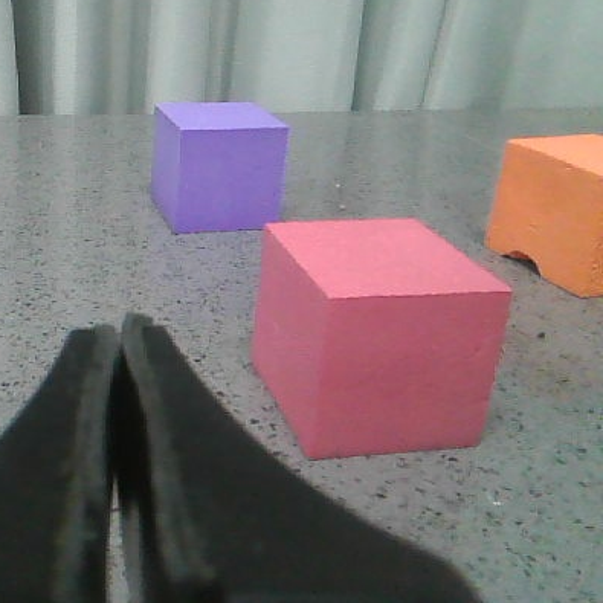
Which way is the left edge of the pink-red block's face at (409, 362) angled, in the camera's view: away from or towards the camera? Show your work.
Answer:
Normal (right, down, forward): [0.33, 0.47, -0.82]
Result: towards
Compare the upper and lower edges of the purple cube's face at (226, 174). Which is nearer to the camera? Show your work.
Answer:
Normal (right, down, forward): [0.38, 0.47, -0.80]
Result: upper
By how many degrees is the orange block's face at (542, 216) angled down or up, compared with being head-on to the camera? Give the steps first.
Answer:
Normal (right, down, forward): [-0.88, 0.16, -0.45]
Result: down by 10°
